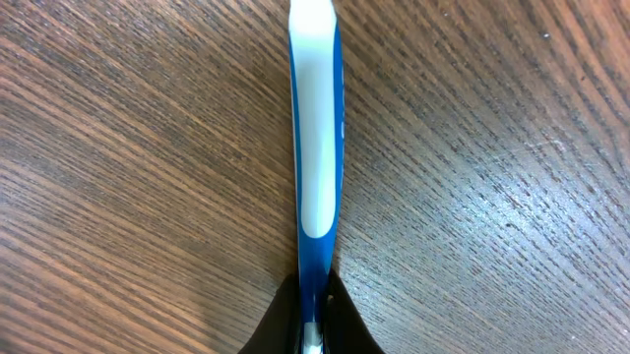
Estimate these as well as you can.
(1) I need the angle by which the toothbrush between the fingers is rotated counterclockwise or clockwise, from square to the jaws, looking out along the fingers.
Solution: CW by 1°
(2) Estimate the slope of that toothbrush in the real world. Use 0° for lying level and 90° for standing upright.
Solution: 5°
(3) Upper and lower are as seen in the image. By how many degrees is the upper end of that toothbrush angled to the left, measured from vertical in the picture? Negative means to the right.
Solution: -1
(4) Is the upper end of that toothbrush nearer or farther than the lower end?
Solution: nearer
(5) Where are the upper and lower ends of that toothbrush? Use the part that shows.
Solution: (x=321, y=0) and (x=312, y=353)
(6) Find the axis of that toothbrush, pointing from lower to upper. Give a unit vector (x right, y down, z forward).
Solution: x=0.02, y=-0.91, z=-0.41
